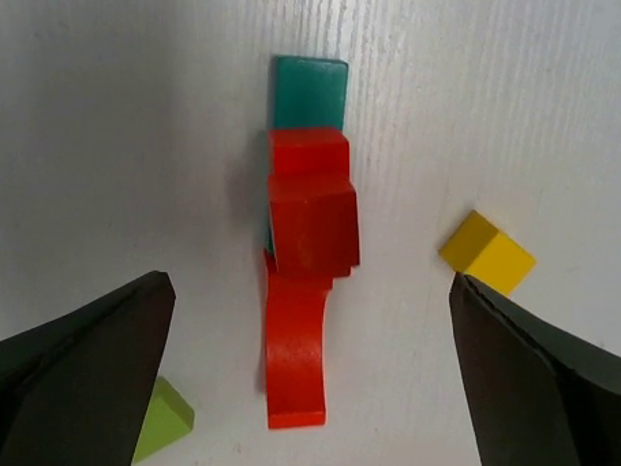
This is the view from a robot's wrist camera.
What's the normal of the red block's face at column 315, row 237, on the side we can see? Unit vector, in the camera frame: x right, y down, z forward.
[0.14, 0.34, -0.93]
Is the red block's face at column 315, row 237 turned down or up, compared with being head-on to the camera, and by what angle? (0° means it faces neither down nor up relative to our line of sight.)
down by 20°
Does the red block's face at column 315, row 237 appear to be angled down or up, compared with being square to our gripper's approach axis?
up
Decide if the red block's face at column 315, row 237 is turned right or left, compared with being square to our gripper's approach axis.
right
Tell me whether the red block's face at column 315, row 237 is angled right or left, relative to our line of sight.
right
